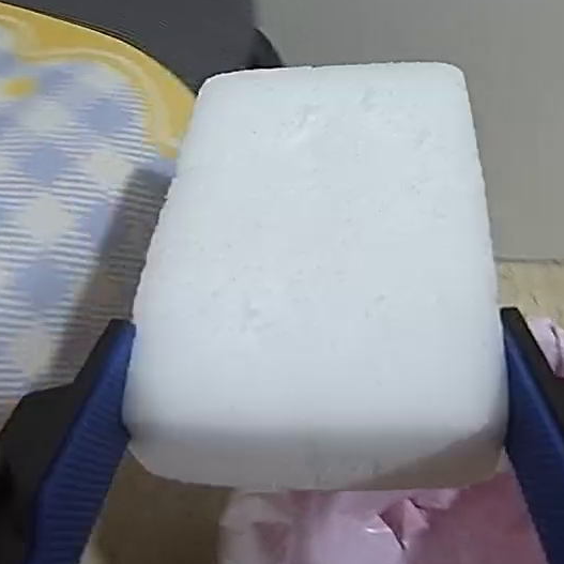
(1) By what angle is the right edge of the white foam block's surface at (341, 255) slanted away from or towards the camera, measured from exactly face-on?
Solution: towards by 2 deg
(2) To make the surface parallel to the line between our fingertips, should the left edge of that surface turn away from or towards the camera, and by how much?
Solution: turn it towards the camera by 5 deg
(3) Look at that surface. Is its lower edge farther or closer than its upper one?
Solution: closer
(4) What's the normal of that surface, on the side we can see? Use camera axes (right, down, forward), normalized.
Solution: x=-0.10, y=-0.61, z=-0.79
